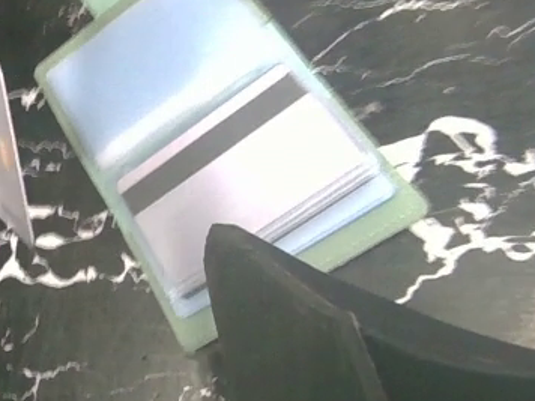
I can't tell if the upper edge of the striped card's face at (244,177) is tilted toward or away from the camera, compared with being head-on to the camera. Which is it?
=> away
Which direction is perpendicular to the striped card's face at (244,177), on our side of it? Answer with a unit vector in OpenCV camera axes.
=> x=-0.20, y=-0.28, z=-0.94
